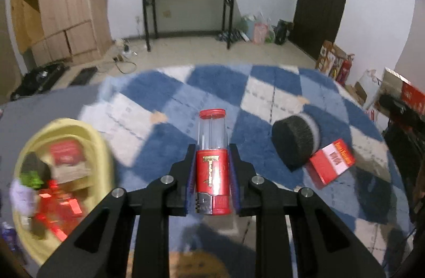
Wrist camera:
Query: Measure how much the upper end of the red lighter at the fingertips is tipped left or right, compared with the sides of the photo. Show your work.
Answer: Ends: upper 211,108; lower 213,215
Result: Left by 1°
